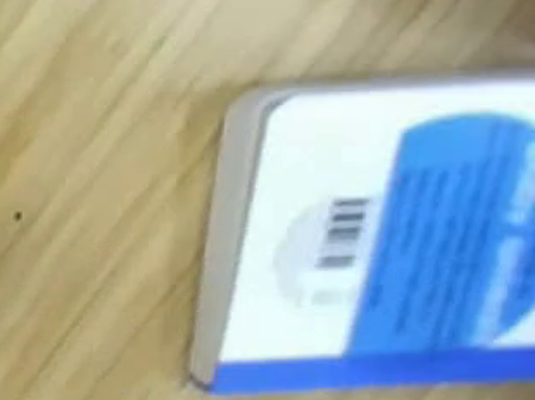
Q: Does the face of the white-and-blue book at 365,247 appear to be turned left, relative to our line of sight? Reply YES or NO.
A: NO
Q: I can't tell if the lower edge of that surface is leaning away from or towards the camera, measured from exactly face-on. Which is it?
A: Away
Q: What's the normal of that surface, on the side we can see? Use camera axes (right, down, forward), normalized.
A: x=0.54, y=0.28, z=-0.80
